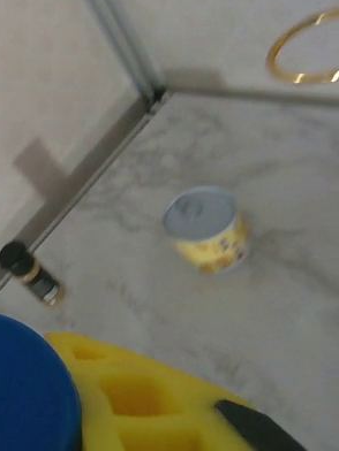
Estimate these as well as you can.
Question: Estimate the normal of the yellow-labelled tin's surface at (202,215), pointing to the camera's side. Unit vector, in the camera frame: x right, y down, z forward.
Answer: x=-0.33, y=-0.59, z=-0.73

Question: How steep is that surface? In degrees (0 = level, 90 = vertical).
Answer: 0°

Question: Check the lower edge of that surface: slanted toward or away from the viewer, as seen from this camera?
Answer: Toward the viewer

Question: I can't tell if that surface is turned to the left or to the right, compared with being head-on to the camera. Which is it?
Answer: To the left

